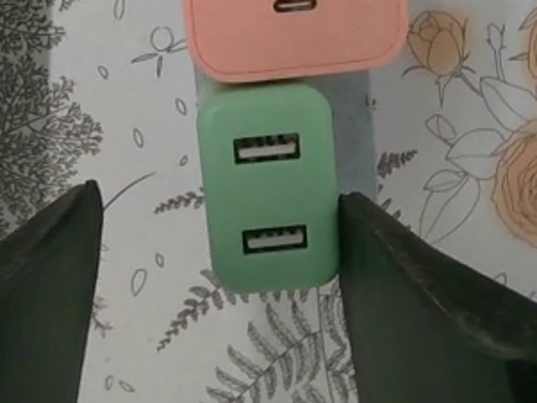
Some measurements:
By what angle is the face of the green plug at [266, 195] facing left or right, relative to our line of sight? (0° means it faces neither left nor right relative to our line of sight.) Right by 3 degrees
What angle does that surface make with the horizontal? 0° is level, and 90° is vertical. 2 degrees
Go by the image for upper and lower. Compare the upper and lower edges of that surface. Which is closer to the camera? Upper
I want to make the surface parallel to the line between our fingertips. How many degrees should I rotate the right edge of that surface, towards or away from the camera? 0 degrees
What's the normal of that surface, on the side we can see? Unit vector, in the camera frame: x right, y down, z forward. (0.06, 0.25, -0.97)
